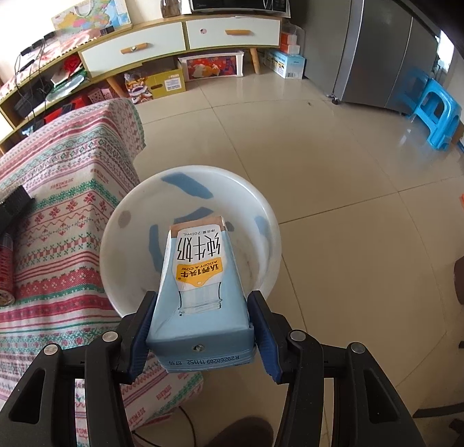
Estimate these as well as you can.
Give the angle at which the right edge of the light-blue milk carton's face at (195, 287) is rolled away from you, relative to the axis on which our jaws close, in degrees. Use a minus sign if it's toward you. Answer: -10
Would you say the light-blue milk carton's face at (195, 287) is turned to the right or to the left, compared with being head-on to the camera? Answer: To the left.
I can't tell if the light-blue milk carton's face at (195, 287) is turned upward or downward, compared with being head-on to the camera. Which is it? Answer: Upward.
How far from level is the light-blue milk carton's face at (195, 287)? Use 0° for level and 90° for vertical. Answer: 33 deg.
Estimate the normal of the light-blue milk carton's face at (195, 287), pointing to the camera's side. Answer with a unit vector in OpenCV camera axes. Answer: (-0.10, -0.86, -0.50)
